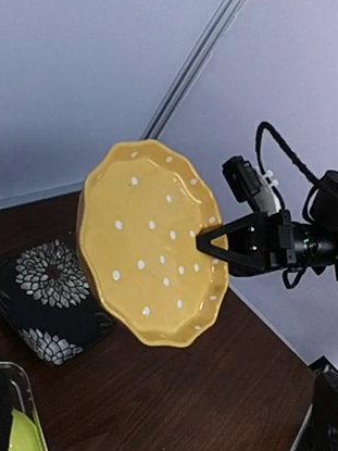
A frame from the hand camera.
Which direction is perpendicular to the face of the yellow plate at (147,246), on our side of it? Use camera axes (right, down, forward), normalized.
x=0.75, y=-0.21, z=-0.63
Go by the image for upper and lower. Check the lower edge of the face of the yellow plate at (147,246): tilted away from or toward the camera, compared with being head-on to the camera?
toward the camera
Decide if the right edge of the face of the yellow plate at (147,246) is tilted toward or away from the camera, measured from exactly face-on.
away from the camera
